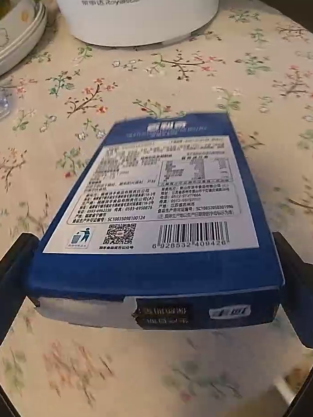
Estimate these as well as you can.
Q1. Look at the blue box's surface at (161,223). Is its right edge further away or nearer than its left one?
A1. nearer

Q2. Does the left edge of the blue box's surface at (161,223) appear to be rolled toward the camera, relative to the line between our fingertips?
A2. no

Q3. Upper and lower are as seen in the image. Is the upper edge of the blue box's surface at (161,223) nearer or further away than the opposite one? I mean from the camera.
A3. further away

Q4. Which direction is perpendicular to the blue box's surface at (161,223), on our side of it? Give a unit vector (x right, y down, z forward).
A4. (-0.13, -0.76, -0.64)

